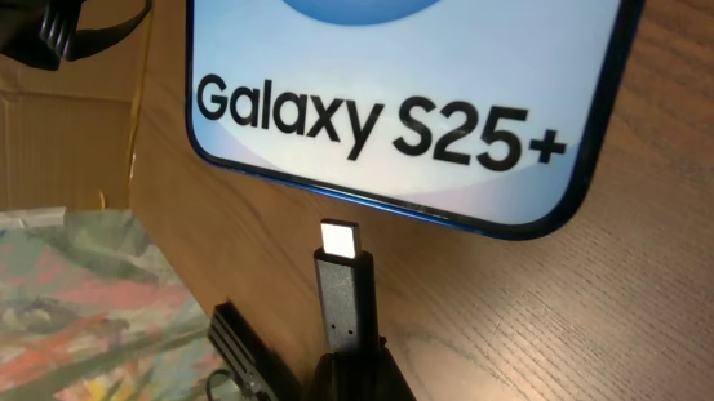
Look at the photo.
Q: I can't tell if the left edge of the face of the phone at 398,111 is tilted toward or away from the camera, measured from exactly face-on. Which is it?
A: away from the camera
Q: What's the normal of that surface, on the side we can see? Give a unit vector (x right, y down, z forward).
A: [-0.44, 0.11, -0.89]
